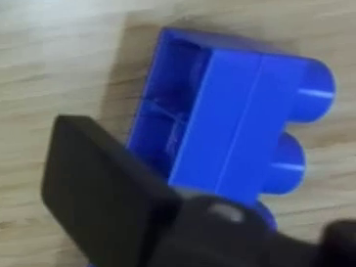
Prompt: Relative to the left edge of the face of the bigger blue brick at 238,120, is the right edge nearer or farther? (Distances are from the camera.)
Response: Farther

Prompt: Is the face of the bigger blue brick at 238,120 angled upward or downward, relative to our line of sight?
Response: Downward

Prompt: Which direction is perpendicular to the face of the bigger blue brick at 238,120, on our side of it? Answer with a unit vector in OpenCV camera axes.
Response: (0.49, 0.37, -0.79)

